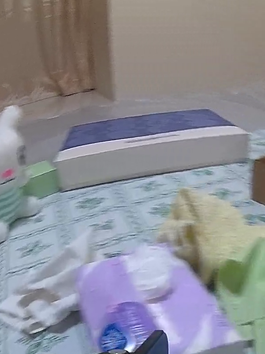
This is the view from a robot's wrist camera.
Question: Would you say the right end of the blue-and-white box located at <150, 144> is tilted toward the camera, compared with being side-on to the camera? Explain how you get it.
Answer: Ends: right <247, 131>; left <54, 165>
Axis, left to right (right, down, forward): x=0.98, y=-0.19, z=0.07
Result: No

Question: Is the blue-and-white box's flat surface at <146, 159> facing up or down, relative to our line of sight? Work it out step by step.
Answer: Normal (right, down, forward): x=0.05, y=0.22, z=-0.98
Result: Down

